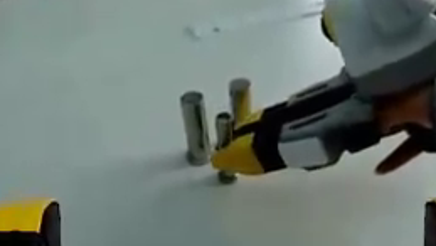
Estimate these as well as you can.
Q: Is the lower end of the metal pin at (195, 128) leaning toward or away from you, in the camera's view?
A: away from me
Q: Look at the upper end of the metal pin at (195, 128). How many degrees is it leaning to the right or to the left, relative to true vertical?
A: 0°
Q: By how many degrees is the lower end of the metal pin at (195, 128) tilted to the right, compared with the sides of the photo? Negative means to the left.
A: 7
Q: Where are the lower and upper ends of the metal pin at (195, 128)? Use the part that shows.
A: (200, 164) and (190, 91)
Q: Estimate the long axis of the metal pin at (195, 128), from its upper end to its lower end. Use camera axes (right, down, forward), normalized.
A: x=0.07, y=0.81, z=0.58
